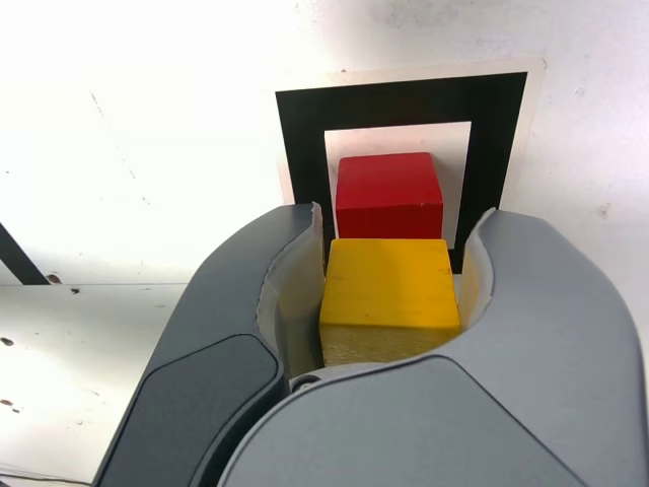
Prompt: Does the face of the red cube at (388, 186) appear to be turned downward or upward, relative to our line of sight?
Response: upward

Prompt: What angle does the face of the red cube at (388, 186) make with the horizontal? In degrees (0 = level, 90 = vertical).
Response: 88°

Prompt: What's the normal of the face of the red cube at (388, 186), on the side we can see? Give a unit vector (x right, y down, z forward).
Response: [-0.14, -0.74, -0.66]

